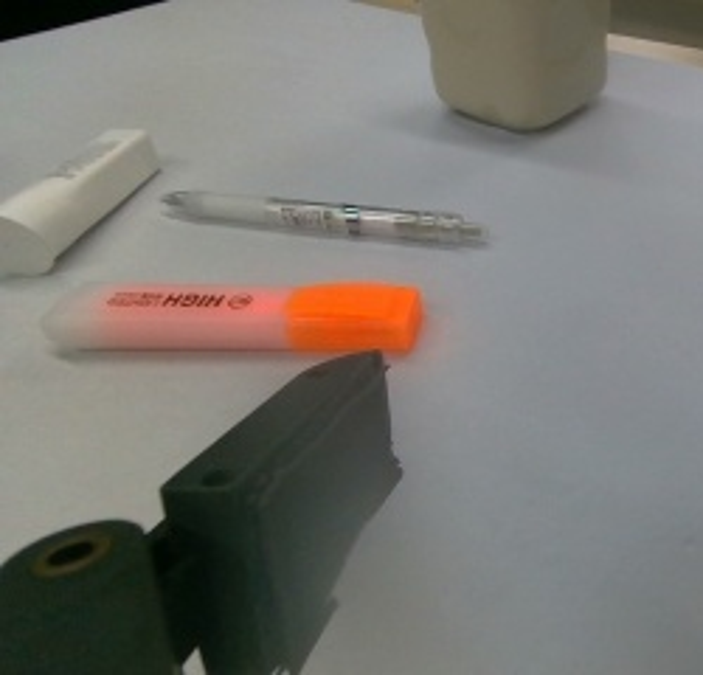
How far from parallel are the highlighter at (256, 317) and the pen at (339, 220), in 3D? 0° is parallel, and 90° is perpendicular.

10°.

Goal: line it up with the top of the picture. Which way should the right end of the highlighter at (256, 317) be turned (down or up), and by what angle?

0°.

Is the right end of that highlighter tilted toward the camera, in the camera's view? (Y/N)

Y

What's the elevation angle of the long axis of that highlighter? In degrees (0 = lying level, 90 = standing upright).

1°.

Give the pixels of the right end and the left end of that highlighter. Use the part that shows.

(420, 317) and (43, 318)

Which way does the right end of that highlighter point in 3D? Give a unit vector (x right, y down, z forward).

x=0.94, y=0.00, z=-0.34

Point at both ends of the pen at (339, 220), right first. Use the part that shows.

(485, 233) and (164, 203)

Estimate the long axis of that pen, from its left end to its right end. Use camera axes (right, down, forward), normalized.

x=0.88, y=0.11, z=-0.46

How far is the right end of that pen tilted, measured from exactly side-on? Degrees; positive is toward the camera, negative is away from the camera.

31

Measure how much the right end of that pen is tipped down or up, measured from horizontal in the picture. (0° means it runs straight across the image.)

5° down.

